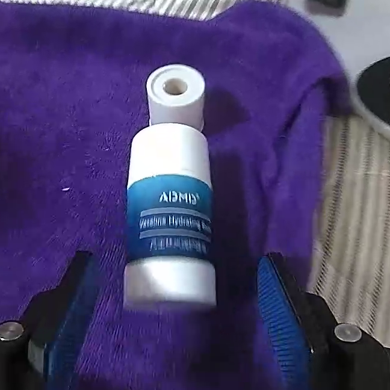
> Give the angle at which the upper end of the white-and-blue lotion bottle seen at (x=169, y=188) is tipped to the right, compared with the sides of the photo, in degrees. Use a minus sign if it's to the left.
4
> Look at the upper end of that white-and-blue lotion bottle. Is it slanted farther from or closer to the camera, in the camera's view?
farther
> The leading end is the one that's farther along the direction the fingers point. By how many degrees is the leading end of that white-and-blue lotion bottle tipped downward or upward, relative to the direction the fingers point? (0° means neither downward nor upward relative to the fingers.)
39 deg up
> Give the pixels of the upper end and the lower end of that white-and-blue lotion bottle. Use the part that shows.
(x=177, y=64) and (x=162, y=312)
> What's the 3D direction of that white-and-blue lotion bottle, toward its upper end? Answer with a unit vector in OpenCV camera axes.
x=0.02, y=-0.85, z=0.52
